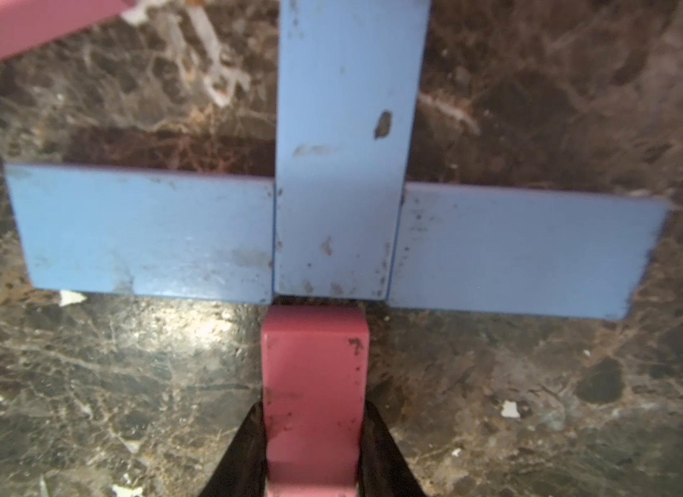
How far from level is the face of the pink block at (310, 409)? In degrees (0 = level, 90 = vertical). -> 2°
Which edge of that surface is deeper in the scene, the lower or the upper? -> The lower edge
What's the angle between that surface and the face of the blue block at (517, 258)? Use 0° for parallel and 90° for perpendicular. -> 2°
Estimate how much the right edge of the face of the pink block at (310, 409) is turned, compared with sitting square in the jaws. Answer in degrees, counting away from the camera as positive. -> -1
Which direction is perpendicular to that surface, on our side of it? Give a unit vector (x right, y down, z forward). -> (0.09, 0.25, -0.97)
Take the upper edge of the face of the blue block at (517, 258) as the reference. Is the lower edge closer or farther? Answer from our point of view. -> Farther
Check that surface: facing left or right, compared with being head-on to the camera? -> Right
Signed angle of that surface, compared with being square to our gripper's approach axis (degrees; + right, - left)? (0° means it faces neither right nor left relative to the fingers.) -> 0
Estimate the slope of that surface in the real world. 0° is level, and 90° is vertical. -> 1°
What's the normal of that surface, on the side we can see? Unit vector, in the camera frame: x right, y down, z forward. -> (0.10, 0.29, -0.95)
